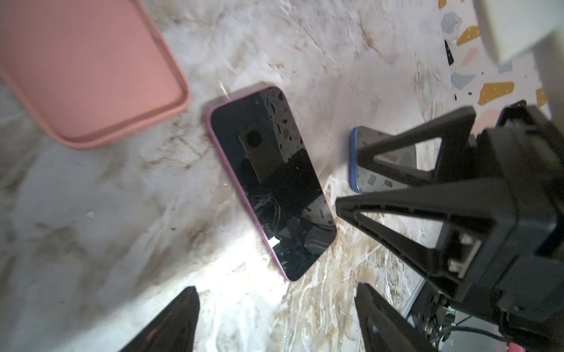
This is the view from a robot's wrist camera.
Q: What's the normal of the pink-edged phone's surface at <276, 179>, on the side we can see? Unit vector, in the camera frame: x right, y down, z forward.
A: [0.56, -0.06, -0.83]
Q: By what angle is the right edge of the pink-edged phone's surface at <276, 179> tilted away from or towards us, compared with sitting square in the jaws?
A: Away by 32°.
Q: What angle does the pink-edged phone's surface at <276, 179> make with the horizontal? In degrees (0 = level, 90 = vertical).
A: 1°.
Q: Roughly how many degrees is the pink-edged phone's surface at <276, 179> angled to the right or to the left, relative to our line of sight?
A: Right by 33°.
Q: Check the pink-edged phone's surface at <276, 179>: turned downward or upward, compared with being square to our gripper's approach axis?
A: Up.
